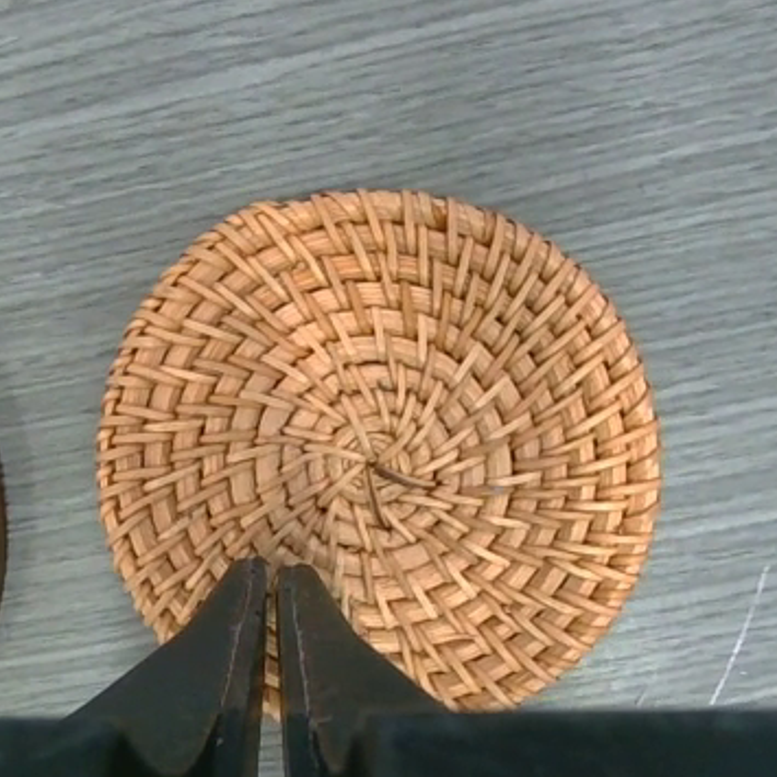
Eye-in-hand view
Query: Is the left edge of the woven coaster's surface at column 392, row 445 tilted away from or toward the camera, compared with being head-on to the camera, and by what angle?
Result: 3 degrees toward the camera
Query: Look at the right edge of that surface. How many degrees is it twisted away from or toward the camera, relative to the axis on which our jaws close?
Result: 4 degrees toward the camera
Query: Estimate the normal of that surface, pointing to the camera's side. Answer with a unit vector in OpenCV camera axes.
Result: [0.05, -0.02, -1.00]
